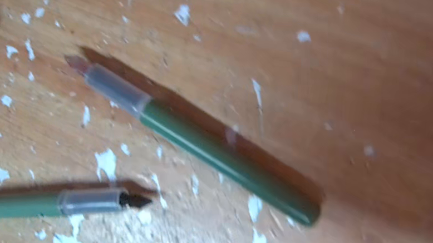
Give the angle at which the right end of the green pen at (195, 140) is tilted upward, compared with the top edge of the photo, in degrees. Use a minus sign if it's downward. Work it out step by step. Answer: Ends: right (316, 219); left (65, 57)
Result: -33
